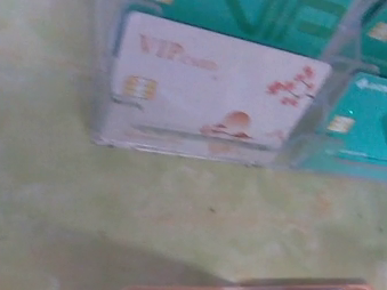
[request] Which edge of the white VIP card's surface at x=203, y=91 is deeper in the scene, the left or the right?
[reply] right
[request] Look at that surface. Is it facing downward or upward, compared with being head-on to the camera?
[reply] down
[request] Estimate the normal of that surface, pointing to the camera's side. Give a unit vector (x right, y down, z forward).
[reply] (0.22, 0.65, -0.73)
